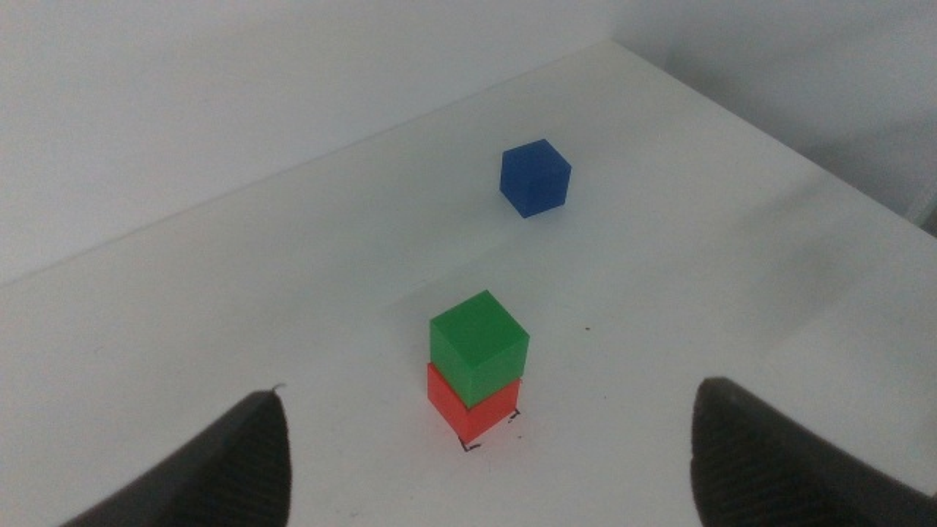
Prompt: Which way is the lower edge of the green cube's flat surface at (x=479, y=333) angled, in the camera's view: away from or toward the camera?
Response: toward

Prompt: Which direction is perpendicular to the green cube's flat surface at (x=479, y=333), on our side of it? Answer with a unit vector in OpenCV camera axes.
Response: (-0.04, -0.61, -0.79)

